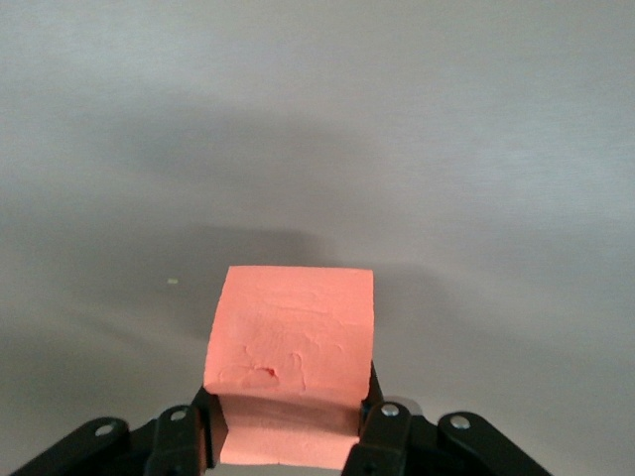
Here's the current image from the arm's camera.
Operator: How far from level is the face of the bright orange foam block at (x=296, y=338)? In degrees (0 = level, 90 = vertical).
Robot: 58°
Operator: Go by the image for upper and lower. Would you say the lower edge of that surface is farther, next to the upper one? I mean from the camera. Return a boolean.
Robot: false
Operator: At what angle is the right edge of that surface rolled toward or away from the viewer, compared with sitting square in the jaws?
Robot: toward the viewer by 1°
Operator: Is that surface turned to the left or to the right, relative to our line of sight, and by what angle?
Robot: to the left by 5°
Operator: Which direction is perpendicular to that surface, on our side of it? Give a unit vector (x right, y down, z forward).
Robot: (-0.03, -0.71, -0.71)
